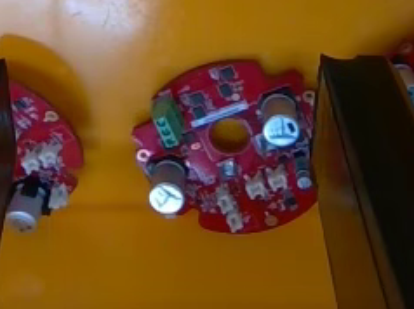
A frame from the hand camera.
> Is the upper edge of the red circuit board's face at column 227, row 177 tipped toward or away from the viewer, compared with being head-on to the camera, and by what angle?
41° toward the viewer
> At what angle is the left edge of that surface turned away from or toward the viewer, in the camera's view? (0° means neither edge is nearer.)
0°
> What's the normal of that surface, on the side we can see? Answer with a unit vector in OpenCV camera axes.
(-0.02, 0.64, -0.77)
